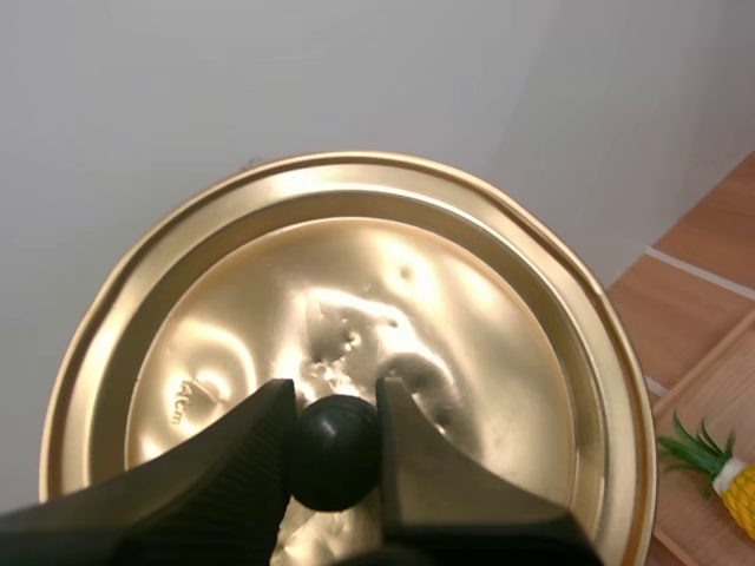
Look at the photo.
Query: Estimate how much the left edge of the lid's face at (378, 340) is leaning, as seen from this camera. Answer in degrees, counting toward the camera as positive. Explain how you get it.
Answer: Normal (right, down, forward): [-0.08, -0.18, -0.98]
Result: -5
